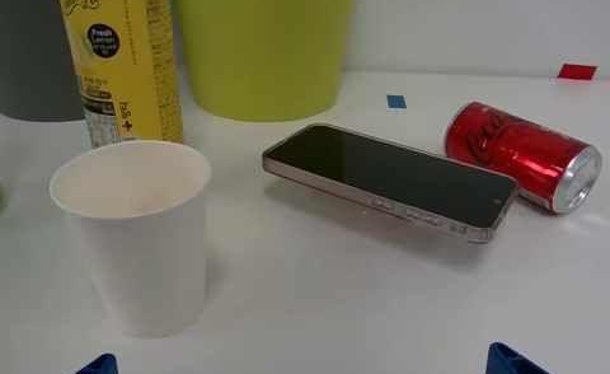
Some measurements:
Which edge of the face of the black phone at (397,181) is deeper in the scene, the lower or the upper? the upper edge
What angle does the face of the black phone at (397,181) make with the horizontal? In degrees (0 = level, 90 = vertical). 1°
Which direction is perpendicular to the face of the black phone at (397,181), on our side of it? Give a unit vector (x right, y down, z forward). (0.03, -0.87, -0.49)
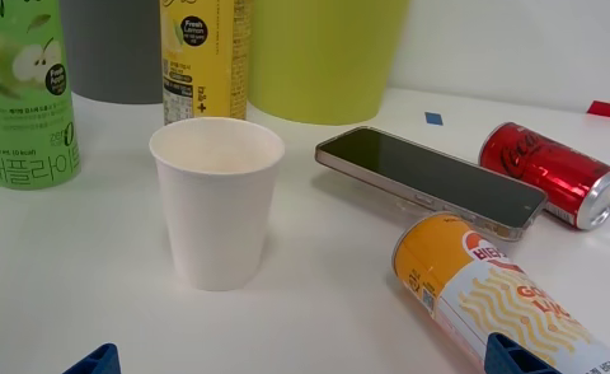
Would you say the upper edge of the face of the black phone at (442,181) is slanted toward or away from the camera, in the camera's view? away from the camera
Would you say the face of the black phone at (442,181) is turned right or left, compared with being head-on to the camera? right
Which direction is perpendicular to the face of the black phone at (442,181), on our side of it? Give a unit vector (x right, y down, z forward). (0.11, -0.88, -0.46)
